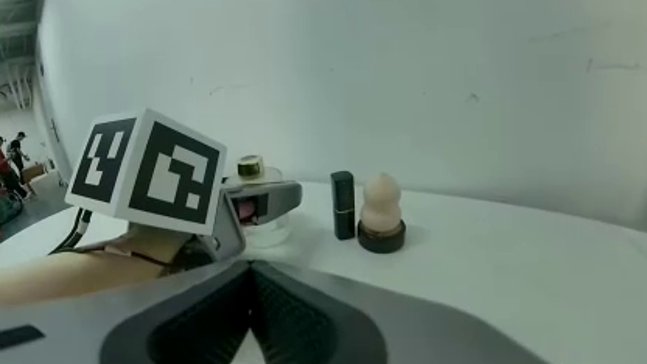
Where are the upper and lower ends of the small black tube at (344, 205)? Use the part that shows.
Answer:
(341, 171) and (345, 240)
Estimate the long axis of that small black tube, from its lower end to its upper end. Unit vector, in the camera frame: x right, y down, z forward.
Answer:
x=-0.10, y=-0.86, z=-0.50
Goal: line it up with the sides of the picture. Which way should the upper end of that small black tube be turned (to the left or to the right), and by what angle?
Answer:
turn it 4 deg right
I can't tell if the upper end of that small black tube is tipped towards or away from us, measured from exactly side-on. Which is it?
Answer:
towards
